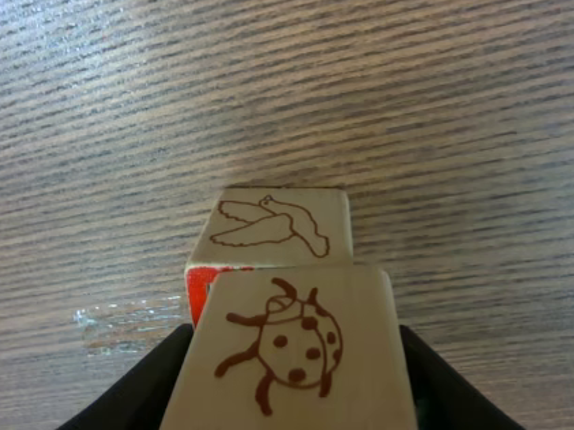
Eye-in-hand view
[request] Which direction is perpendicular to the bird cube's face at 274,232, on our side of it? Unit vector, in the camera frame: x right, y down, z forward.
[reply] x=-0.01, y=-0.82, z=-0.58
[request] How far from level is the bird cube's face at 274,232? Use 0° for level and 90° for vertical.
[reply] 85°
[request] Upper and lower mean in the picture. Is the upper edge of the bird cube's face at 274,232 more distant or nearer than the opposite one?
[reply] more distant
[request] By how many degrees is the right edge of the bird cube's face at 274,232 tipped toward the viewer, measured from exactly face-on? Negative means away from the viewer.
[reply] 2
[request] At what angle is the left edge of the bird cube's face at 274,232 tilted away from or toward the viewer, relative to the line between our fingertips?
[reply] 0°
